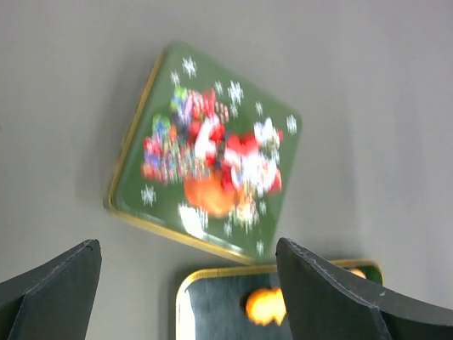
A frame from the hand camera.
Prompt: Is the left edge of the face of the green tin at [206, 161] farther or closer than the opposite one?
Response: closer

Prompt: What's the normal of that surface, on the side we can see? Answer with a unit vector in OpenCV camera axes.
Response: [0.51, -0.09, -0.86]

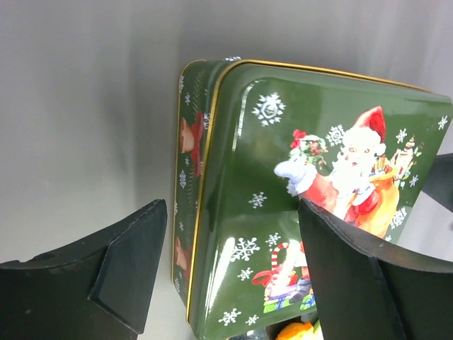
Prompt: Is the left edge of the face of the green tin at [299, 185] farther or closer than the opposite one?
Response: closer

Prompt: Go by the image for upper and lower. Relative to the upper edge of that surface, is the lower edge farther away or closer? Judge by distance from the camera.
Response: farther away

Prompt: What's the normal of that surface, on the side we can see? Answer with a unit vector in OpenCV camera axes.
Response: [0.41, 0.36, -0.84]

